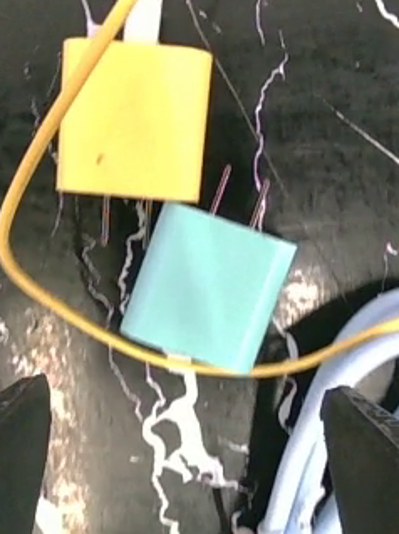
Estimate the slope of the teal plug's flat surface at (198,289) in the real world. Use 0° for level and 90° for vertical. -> 9 degrees
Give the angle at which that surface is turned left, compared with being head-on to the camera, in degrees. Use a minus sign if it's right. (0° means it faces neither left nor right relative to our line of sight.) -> -1
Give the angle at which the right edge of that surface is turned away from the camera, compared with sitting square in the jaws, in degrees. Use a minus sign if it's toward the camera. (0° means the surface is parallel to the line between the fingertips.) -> 1
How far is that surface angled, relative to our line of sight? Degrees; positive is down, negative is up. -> 0
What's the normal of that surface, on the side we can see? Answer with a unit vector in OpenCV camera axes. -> (0.02, -0.04, -1.00)
